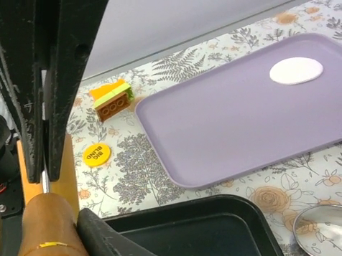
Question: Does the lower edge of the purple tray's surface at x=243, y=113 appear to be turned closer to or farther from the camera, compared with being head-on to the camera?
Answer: Closer to the camera

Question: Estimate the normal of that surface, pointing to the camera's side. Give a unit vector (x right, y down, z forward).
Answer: (-0.13, -0.69, -0.72)

